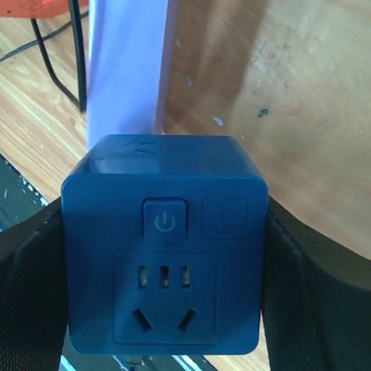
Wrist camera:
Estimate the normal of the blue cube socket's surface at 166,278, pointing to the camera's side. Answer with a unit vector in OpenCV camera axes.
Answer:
[0.00, 0.27, -0.96]
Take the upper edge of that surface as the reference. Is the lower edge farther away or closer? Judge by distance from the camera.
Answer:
Farther away.
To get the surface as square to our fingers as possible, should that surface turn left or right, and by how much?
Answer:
0 degrees.
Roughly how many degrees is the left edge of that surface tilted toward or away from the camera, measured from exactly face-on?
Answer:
Away from the camera by 3 degrees.
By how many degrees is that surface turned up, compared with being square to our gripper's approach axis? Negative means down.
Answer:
40
